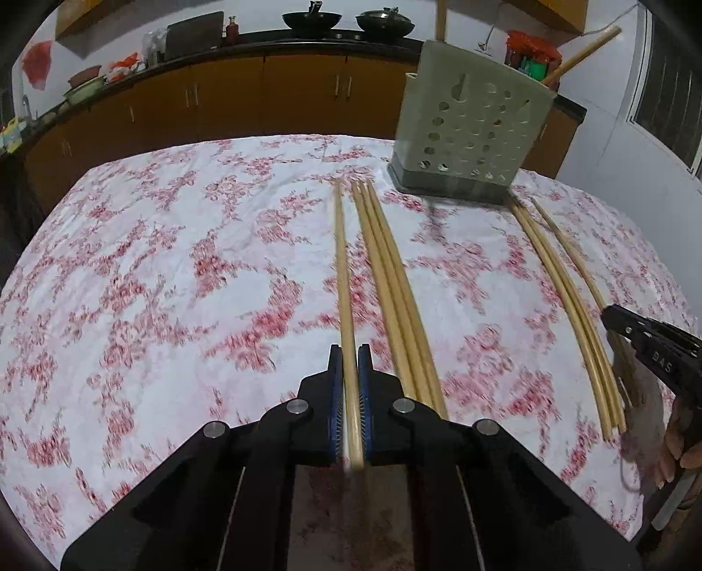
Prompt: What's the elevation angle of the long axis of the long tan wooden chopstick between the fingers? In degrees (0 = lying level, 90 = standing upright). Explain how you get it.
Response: Ends: upper x=336, y=179; lower x=357, y=470
Axis, lower to upper (right, down, forward): x=-0.07, y=-0.77, z=0.63
Up: x=0.11, y=-0.62, z=-0.77
Result: 1°

